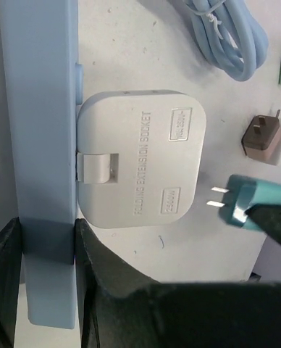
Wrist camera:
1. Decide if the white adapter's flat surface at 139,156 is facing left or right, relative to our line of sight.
right
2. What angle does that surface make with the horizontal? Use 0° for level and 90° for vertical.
35°
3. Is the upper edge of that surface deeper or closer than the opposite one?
closer
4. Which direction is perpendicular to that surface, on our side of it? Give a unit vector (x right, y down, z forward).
(0.26, 0.42, -0.87)
